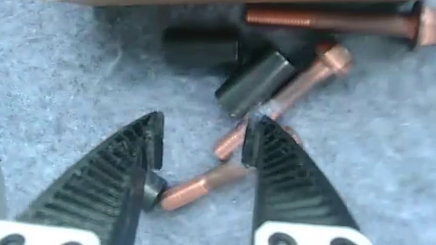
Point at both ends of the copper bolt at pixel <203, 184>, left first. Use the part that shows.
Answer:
<161, 205> and <244, 164>
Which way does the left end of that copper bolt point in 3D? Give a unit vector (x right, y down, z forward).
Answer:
[-0.82, 0.45, 0.36]
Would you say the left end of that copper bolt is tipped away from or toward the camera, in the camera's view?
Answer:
Away from the camera.
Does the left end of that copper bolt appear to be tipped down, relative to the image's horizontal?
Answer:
Yep.
